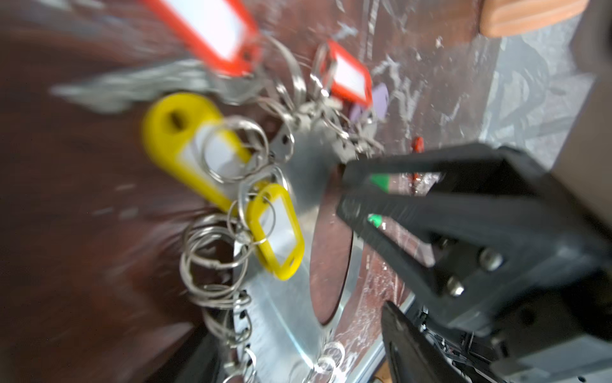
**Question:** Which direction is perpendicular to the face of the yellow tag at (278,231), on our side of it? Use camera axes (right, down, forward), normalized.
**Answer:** x=0.75, y=0.18, z=-0.63

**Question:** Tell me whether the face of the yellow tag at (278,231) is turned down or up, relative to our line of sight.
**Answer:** Down

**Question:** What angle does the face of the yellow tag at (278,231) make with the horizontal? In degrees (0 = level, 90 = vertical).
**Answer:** 4 deg

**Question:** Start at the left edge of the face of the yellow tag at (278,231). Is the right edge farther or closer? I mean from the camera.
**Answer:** Farther

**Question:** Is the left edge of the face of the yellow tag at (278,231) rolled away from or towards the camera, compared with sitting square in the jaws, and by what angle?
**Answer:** Towards by 48 deg

